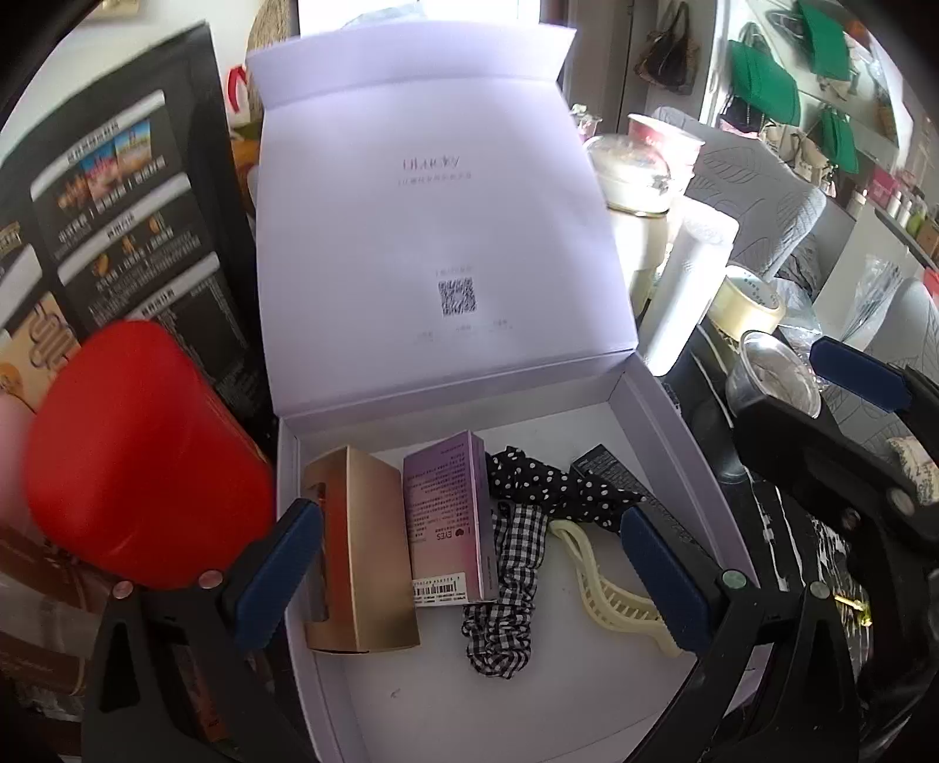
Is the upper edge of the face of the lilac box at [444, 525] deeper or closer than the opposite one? Deeper.
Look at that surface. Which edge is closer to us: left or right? Right.
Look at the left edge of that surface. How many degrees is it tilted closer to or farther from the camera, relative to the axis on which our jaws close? Farther by 34°.
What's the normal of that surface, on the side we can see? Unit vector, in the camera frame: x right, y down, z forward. (-0.54, -0.48, -0.69)
